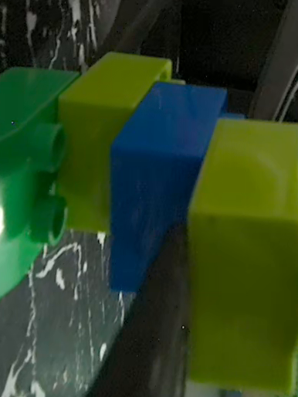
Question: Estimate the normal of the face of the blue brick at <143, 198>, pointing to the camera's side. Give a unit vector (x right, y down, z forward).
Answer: [-0.33, 0.45, -0.83]

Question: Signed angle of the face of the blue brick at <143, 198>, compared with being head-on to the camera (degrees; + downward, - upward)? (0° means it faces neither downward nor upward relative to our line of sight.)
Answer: 29

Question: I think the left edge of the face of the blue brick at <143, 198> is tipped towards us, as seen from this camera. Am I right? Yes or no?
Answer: no

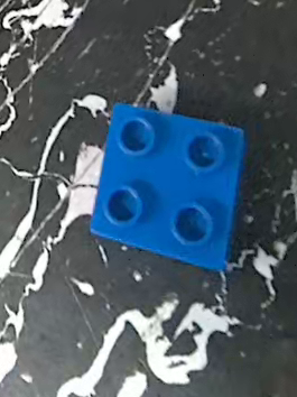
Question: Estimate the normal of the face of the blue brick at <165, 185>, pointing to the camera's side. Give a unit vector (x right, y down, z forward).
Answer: [-0.15, -0.12, -0.98]

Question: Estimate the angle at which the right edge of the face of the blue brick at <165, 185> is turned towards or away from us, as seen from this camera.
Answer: 8 degrees towards

